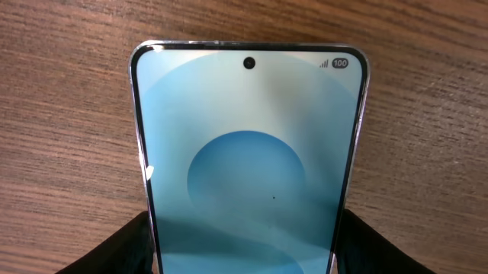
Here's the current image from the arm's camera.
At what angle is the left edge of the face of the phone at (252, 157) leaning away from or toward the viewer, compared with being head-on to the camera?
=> 3° toward
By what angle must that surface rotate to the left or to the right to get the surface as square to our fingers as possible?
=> Turn it 1° left
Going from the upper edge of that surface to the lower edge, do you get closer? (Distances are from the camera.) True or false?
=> False
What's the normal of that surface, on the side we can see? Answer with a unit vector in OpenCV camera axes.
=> [0.02, 0.32, -0.95]
